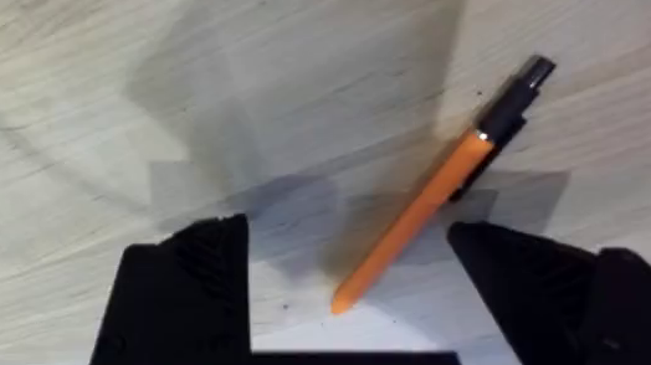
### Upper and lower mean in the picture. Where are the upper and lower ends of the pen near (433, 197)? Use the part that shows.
(553, 62) and (331, 311)

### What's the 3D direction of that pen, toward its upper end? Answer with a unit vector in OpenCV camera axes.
x=0.52, y=-0.75, z=-0.41

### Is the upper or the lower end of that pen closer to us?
Upper.

